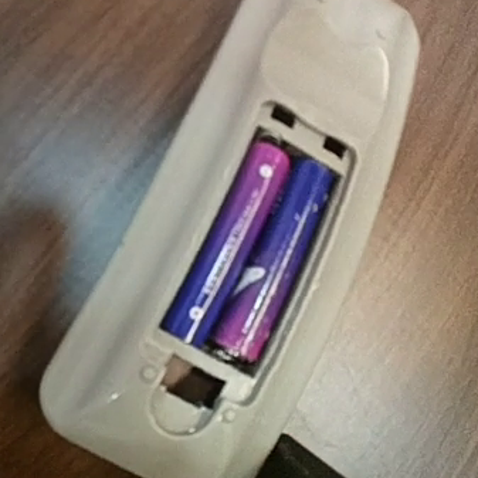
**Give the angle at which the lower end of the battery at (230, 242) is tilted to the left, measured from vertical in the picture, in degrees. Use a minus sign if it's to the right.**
28

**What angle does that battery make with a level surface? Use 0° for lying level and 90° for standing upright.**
3 degrees.

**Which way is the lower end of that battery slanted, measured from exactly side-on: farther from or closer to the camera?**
Closer to the camera.

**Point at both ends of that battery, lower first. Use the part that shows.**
(176, 337) and (278, 145)

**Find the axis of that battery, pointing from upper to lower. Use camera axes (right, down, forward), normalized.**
(-0.46, 0.86, -0.23)

